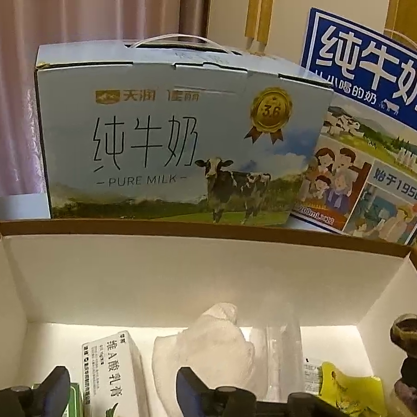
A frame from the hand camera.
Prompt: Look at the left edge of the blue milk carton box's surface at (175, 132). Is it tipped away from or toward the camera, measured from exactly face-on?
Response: toward

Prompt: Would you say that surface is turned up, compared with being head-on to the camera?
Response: no

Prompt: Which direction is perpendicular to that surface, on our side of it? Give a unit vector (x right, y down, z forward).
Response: x=0.38, y=0.59, z=-0.72

